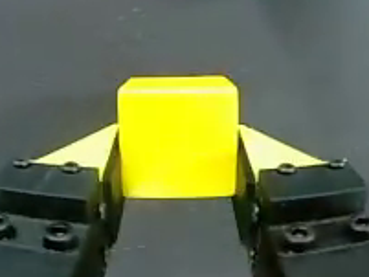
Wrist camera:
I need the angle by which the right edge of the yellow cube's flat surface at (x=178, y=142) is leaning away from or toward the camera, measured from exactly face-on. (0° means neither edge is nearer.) Away from the camera by 1 degree
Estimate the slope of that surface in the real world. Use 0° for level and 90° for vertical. 10 degrees
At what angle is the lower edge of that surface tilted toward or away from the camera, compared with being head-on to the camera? Away from the camera by 18 degrees
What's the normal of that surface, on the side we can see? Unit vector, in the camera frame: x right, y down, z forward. (0.03, 0.29, -0.96)
